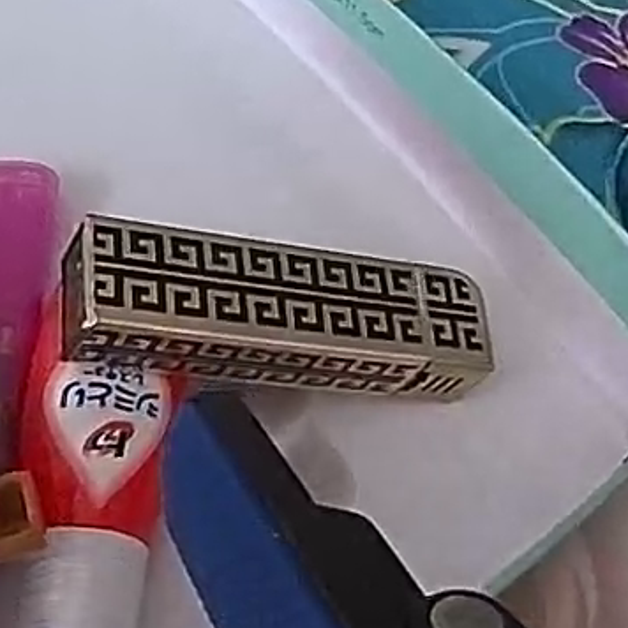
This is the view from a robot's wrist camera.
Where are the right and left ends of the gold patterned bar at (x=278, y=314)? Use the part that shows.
(x=495, y=341) and (x=59, y=283)
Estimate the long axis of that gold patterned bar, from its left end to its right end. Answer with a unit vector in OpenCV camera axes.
[0.87, 0.13, 0.48]
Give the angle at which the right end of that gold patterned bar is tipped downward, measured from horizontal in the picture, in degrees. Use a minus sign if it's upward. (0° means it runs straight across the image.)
8
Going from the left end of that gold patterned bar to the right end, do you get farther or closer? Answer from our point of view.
Farther.
